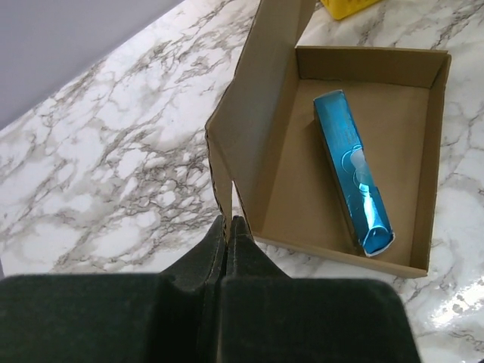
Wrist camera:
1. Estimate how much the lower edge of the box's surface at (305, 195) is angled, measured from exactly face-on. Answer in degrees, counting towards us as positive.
17
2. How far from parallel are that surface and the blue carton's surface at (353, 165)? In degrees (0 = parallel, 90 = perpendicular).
3°
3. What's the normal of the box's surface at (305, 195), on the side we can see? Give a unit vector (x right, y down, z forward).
[-0.23, -0.33, -0.91]
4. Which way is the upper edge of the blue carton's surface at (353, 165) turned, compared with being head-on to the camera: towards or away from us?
Away
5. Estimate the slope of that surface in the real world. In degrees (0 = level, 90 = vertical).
2°
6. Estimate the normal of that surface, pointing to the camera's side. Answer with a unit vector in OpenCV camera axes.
[-0.27, -0.33, -0.90]
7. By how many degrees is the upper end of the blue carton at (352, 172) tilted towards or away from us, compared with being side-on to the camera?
Away by 20°
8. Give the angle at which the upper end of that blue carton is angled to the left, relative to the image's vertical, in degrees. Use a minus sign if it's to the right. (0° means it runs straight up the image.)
18
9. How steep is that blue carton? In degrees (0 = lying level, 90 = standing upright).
0°
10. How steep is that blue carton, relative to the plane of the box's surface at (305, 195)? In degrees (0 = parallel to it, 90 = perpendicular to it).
0°
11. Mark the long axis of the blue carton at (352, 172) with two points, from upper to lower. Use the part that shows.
(325, 94) and (378, 254)
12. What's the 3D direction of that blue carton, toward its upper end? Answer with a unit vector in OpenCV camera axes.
[-0.17, -0.91, 0.37]
